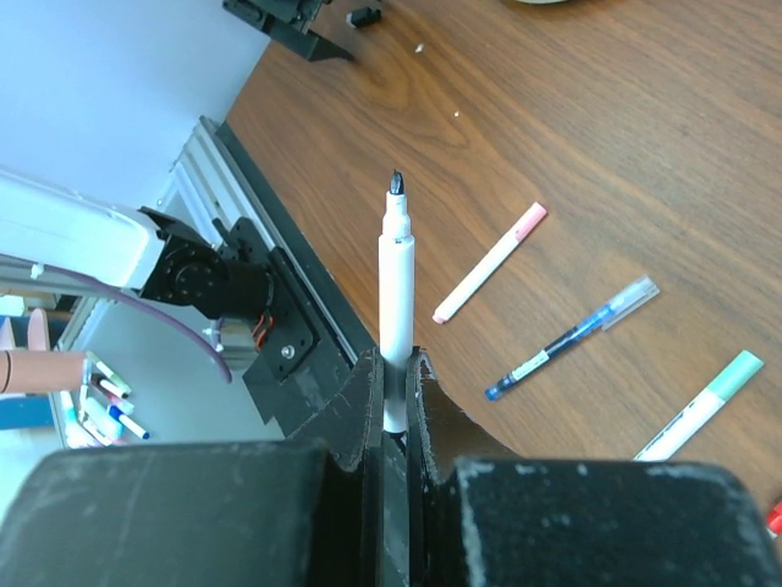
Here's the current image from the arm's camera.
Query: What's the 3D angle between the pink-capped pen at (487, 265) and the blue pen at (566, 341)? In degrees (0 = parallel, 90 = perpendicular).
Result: 9°
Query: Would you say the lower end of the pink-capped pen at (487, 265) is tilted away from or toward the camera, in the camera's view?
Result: Away
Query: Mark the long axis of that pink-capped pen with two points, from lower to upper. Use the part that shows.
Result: (435, 322) and (542, 206)
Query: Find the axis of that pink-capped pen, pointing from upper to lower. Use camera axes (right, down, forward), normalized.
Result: [-0.60, 0.71, 0.35]
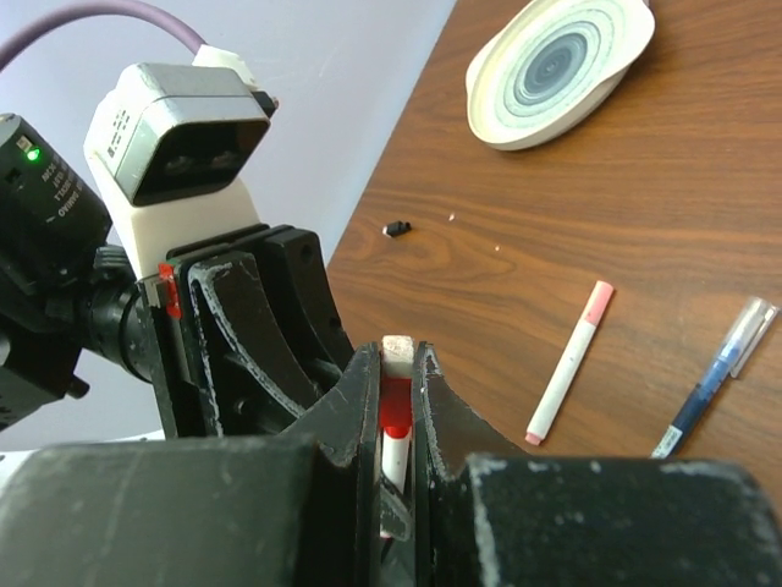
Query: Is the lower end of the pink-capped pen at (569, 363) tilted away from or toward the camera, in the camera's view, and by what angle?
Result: 1° toward
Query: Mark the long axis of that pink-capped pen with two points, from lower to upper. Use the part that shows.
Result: (531, 443) and (606, 283)
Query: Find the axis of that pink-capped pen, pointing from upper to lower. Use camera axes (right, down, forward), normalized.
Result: [-0.42, 0.91, 0.00]
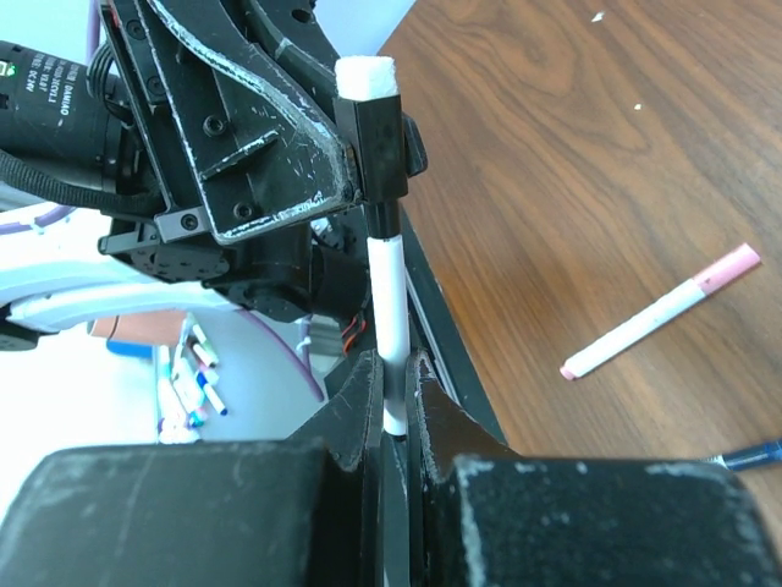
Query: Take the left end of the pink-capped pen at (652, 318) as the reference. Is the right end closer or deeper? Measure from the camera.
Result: Closer
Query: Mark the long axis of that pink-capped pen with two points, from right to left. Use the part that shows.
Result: (755, 252) and (563, 376)
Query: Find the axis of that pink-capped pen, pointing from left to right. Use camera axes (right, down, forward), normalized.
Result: [0.63, -0.60, -0.50]
